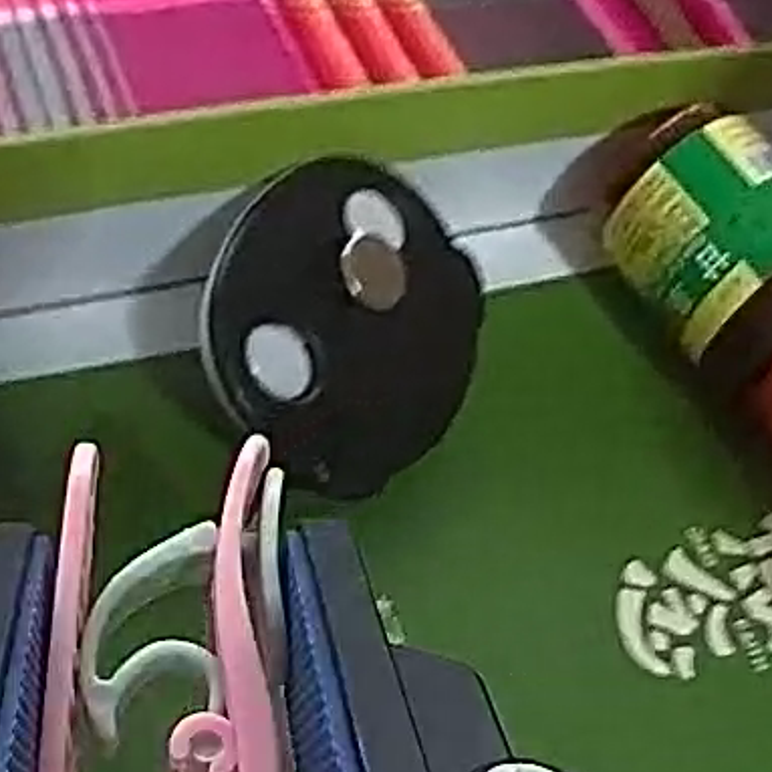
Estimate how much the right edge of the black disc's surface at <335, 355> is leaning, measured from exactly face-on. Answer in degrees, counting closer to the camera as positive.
-35
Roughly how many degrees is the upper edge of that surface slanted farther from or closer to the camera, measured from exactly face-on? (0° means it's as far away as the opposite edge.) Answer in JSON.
{"direction": "farther", "degrees": 12}
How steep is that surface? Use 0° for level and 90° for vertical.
31°
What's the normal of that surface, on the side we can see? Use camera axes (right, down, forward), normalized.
[0.59, -0.15, -0.79]
